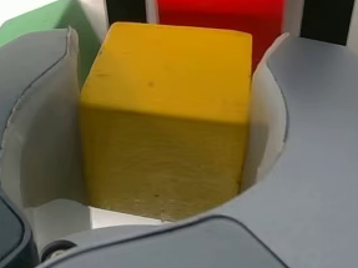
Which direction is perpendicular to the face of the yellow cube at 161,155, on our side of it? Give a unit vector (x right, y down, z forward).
x=-0.14, y=0.58, z=-0.80
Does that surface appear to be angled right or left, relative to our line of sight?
left
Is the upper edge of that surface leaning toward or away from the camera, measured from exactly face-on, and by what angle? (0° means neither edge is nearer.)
toward by 39 deg
